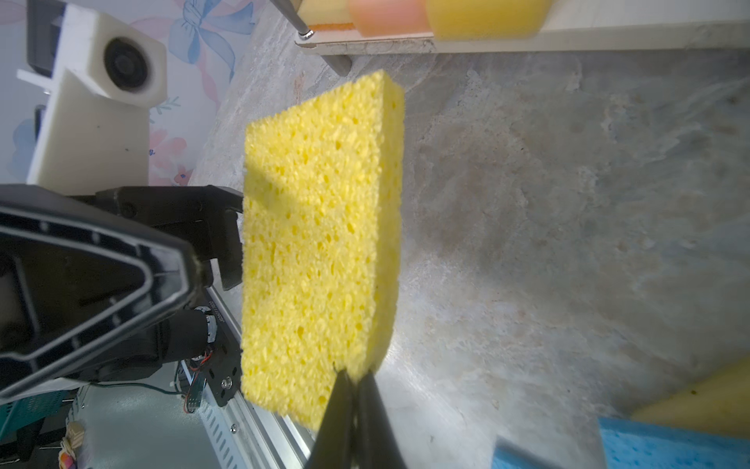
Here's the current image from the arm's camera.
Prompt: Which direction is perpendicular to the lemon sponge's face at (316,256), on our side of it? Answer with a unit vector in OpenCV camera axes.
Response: (-0.54, 0.01, -0.84)

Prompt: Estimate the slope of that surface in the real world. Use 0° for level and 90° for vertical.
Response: 12°

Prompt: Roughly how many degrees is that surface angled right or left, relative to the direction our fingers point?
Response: Left by 41°

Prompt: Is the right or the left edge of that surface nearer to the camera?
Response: Right

